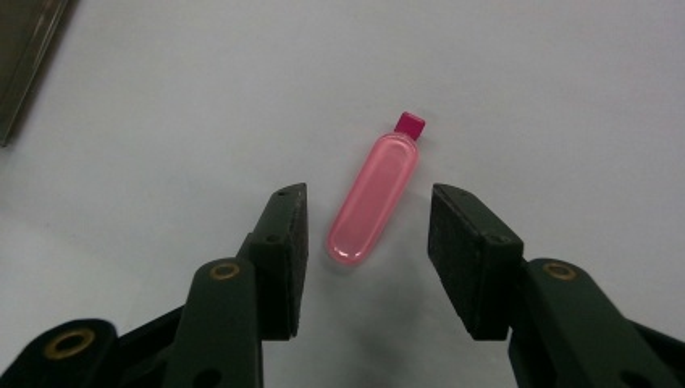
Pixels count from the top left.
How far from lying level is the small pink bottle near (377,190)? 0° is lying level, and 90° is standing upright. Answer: 9°.
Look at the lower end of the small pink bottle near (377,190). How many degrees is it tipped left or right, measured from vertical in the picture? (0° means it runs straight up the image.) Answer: Left by 28°.
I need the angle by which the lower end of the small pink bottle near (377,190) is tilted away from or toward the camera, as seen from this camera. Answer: Away from the camera by 4°.
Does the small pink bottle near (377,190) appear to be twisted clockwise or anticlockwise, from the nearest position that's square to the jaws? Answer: Clockwise.
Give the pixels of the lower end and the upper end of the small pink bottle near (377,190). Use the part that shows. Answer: (339,262) and (415,116)
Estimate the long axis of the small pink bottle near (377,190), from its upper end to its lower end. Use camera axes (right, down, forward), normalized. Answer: (-0.45, 0.88, 0.11)
